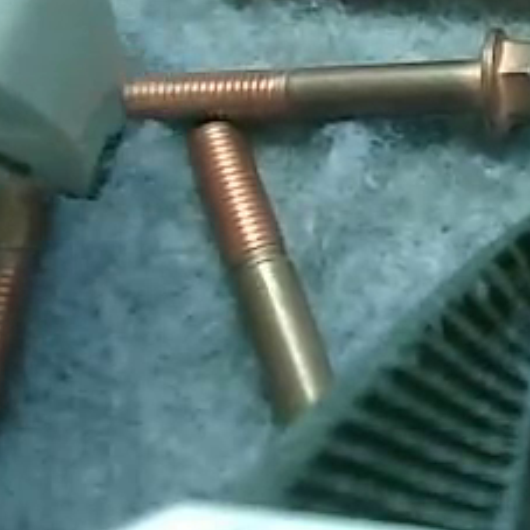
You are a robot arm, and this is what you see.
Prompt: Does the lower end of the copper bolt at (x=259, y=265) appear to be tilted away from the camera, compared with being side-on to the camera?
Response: No.

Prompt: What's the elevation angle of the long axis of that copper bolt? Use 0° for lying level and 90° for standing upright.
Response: 3 deg.

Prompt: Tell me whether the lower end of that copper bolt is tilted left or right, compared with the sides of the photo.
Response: Right.

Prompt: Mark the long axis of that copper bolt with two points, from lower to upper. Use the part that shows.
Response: (x=310, y=410) and (x=208, y=122)

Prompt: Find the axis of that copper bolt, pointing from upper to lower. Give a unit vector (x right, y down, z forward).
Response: (0.32, 0.87, -0.38)

